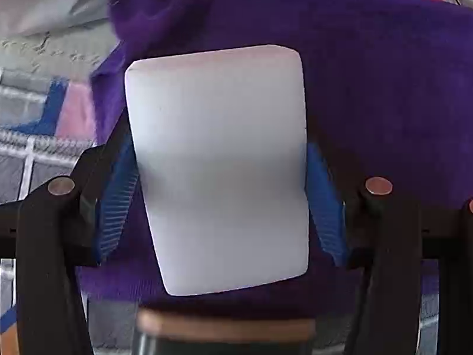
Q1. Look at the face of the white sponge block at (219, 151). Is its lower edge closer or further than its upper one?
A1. Further.

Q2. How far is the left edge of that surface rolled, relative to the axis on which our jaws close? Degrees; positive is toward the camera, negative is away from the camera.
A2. 7

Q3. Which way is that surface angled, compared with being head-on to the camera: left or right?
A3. Right.

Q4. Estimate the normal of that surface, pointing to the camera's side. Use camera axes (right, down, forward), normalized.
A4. [0.19, 0.26, -0.95]

